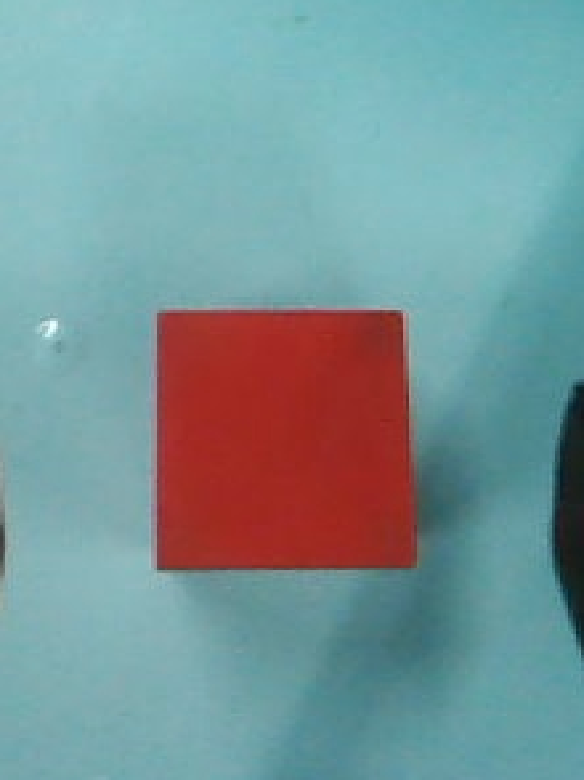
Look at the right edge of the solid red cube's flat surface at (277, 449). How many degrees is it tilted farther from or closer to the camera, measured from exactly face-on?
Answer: 4 degrees farther
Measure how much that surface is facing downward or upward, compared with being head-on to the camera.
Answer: 2 degrees up
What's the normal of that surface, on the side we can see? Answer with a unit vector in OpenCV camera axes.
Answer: x=0.08, y=-0.08, z=-0.99
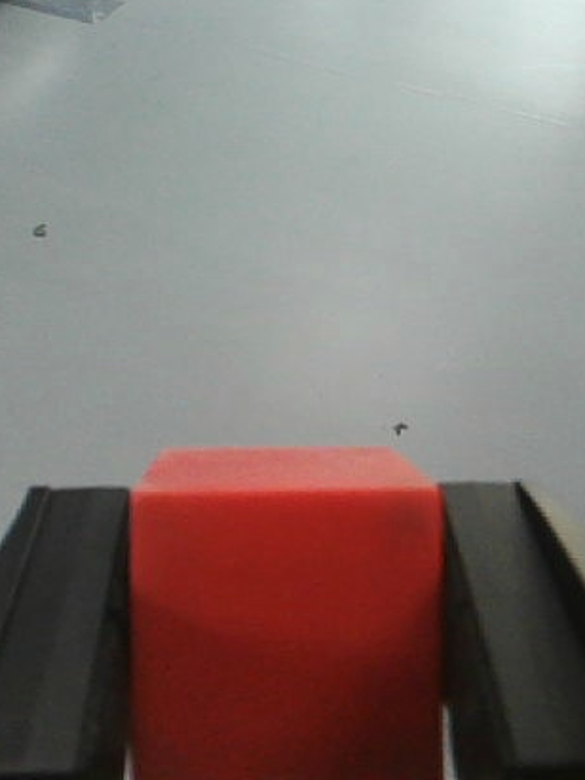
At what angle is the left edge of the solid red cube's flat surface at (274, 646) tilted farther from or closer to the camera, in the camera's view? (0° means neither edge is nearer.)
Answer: 1 degree closer
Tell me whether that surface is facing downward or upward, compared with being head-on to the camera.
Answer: down
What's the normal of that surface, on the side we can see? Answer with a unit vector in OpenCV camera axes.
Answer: x=0.04, y=0.24, z=-0.97
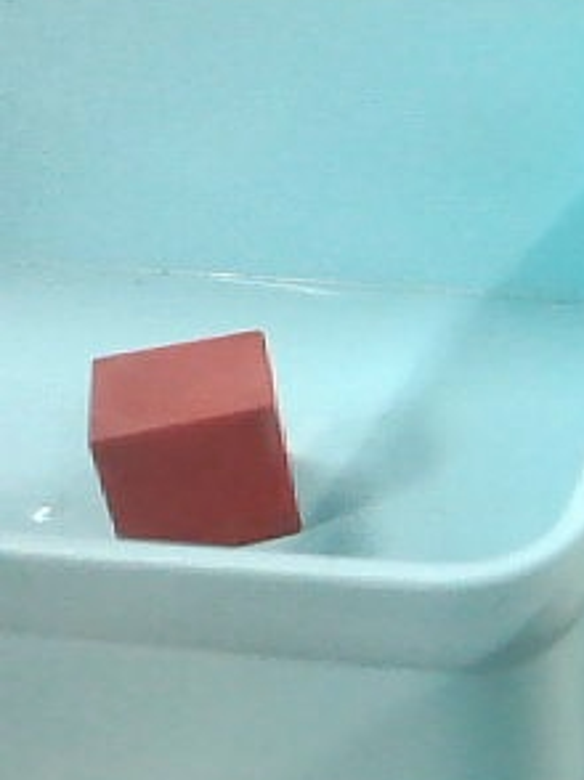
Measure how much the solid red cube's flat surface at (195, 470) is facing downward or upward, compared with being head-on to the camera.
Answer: 33 degrees down
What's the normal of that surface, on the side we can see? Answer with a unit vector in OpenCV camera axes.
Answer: x=0.12, y=0.50, z=-0.86
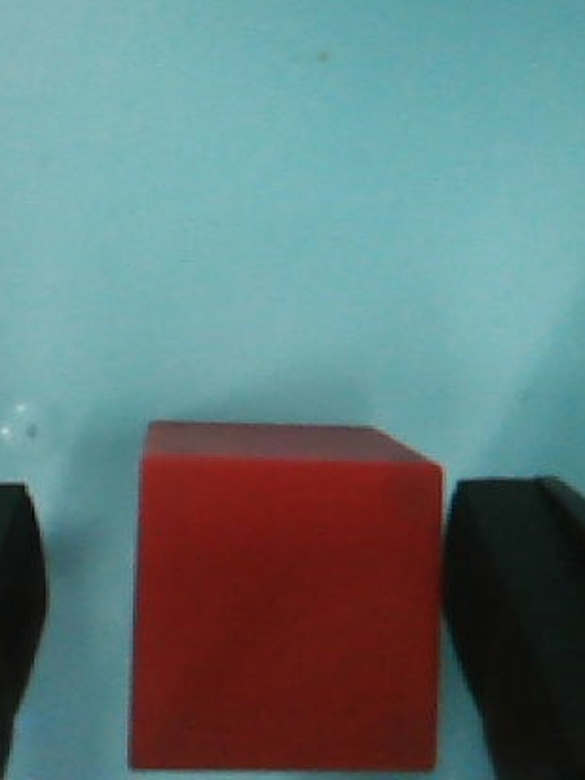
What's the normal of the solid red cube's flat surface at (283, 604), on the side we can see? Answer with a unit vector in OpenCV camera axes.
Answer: x=0.14, y=0.03, z=-0.99
